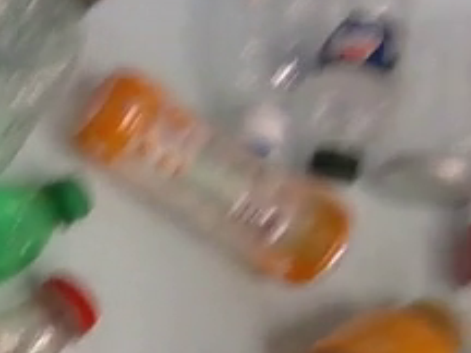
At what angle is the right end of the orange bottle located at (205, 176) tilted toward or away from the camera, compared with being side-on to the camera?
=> Away by 20 degrees
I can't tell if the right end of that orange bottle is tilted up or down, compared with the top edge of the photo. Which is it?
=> Down
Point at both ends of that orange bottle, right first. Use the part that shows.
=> (333, 264) and (90, 97)
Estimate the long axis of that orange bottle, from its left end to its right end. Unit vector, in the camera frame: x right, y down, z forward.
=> [0.75, 0.56, 0.35]
